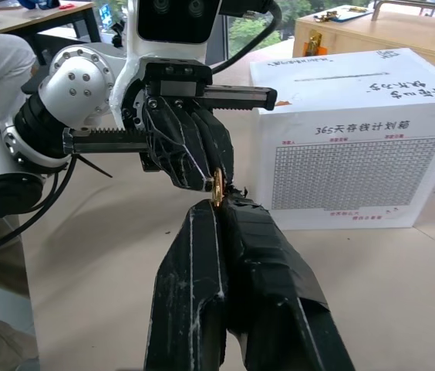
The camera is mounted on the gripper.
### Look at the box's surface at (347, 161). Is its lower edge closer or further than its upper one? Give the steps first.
Normal (right, down, forward): [-0.01, 0.63, -0.78]
Result: Further.

